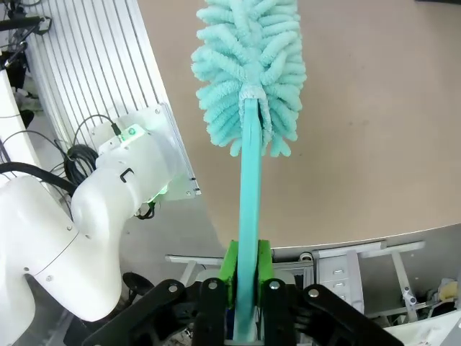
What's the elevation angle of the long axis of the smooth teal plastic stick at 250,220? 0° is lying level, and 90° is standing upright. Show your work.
Ends: upper 254,99; lower 242,341
Axis, lower to upper (right, down, forward): x=0.05, y=-0.99, z=0.10
Up: x=-0.23, y=0.47, z=-0.85
Result: 34°
